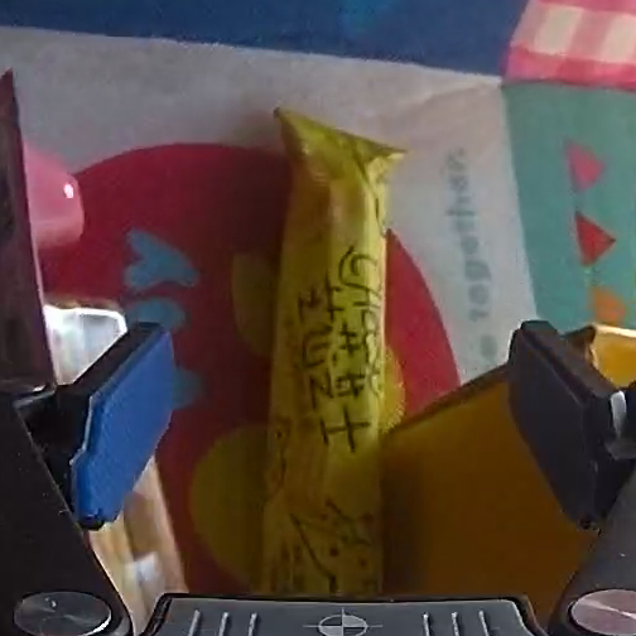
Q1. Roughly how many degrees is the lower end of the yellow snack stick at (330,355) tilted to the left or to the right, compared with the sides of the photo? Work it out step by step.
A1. Ends: lower (319,595); upper (341,112)
Result: 3° to the left

